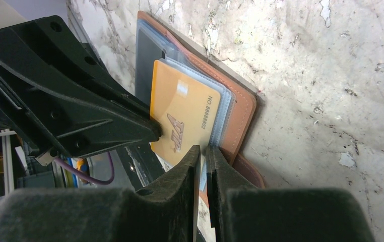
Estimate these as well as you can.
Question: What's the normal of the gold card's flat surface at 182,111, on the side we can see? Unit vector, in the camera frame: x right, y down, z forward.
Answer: (-0.66, 0.31, -0.69)

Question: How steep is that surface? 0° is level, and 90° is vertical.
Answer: 16 deg

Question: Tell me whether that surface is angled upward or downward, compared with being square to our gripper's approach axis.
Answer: up

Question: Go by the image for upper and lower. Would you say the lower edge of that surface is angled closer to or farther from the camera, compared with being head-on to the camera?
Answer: farther

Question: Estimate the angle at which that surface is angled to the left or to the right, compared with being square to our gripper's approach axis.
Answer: left by 39 deg

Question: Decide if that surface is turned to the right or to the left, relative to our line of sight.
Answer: left

